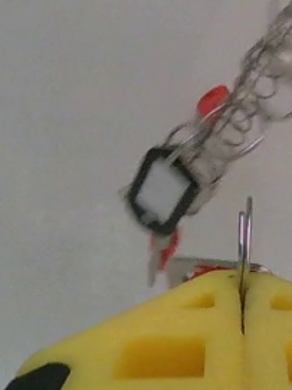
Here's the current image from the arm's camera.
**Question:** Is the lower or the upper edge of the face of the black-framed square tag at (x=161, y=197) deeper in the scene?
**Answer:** Lower.

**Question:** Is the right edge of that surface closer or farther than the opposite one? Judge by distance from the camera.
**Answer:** Closer.

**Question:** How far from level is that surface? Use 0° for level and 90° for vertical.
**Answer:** 83 degrees.

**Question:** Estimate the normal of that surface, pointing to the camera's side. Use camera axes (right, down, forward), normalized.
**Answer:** [-0.62, 0.46, -0.64]

